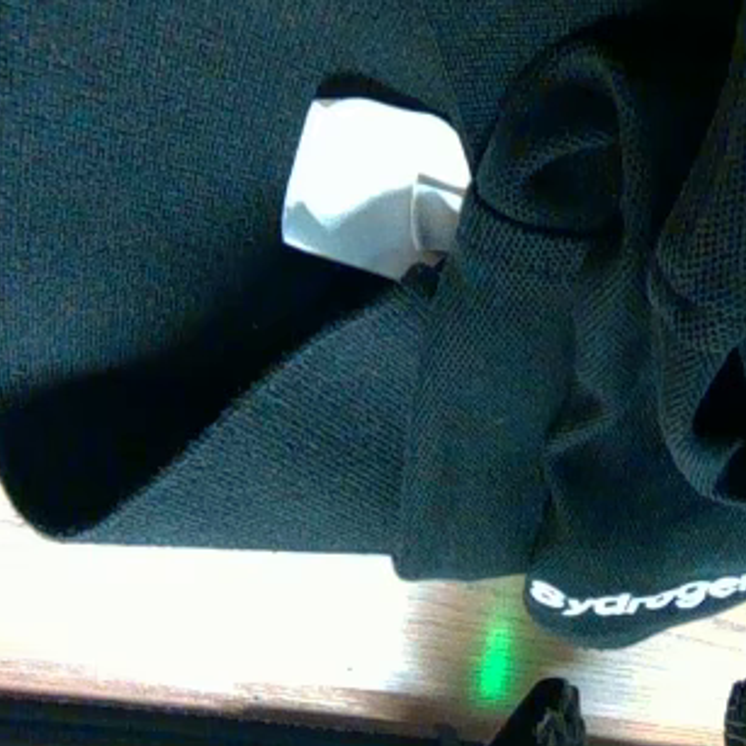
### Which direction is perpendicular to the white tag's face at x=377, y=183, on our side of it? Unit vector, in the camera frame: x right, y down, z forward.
[-0.20, 0.67, -0.72]

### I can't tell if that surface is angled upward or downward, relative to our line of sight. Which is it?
Down

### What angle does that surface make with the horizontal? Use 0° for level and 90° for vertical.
4°

